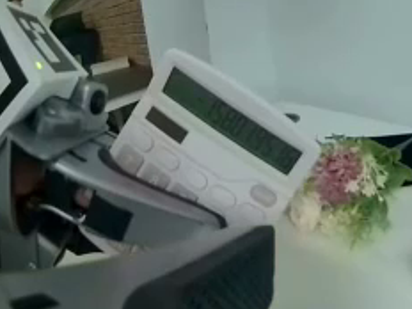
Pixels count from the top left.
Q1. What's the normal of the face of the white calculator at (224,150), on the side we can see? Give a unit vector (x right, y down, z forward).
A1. (-0.29, 0.28, -0.92)

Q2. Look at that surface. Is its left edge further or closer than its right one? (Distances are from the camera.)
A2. further

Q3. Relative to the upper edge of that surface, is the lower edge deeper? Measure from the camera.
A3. yep

